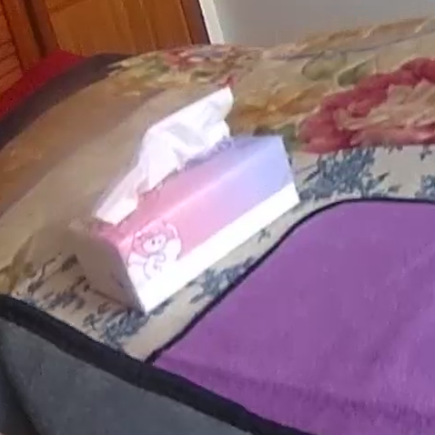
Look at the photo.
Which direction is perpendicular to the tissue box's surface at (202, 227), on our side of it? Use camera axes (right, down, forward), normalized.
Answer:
(0.59, 0.10, -0.80)
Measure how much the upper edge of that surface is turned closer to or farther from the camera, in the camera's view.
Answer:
closer by 7 deg
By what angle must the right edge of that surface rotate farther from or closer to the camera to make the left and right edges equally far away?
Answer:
turn it closer to the camera by 35 deg
